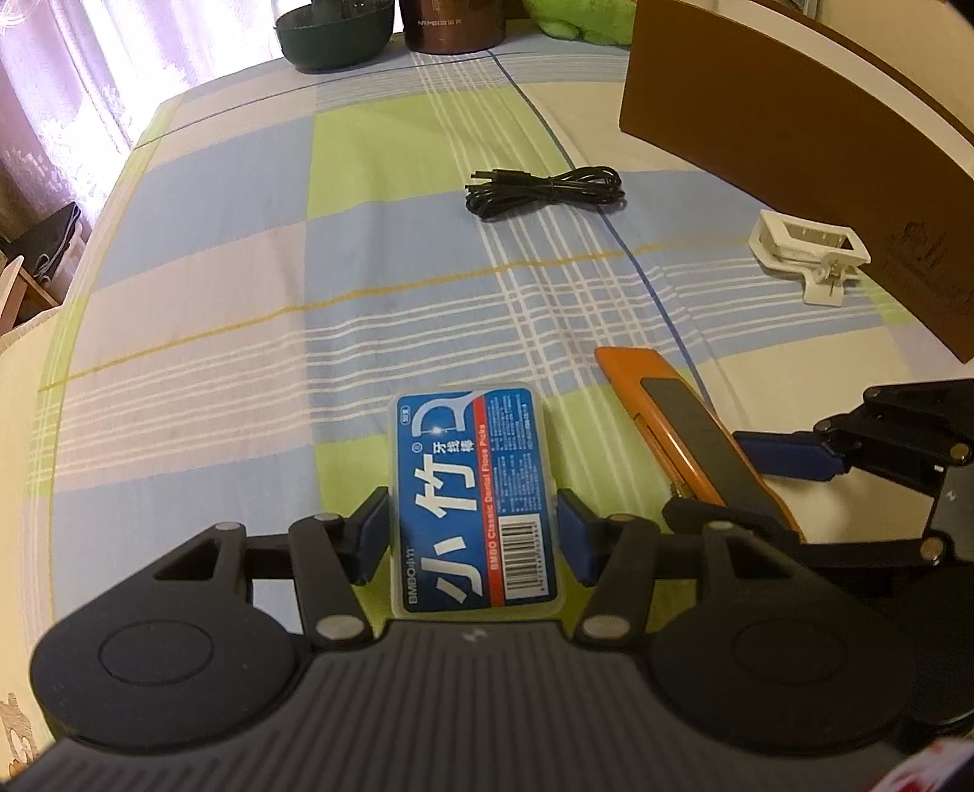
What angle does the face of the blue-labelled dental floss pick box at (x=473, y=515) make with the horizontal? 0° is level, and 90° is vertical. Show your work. Normal (right, down, forward): x=0.00, y=-0.45, z=-0.89
Up: x=0.01, y=-0.44, z=-0.90
Result: 1 degree.
